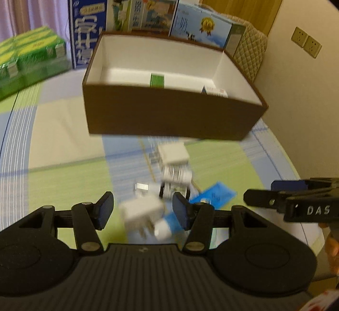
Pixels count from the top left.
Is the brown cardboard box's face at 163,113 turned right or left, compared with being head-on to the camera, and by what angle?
10° right
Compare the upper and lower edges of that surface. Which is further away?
the lower edge
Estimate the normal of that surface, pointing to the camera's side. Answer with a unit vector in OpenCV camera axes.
(0.13, 0.85, -0.51)
